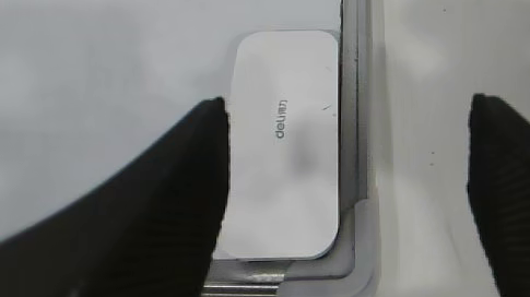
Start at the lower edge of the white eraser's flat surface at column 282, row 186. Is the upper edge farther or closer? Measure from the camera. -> farther
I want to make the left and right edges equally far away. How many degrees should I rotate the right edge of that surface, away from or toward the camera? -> turn it 8° away from the camera
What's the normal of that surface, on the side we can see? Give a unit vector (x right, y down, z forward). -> [-0.16, -0.35, -0.92]
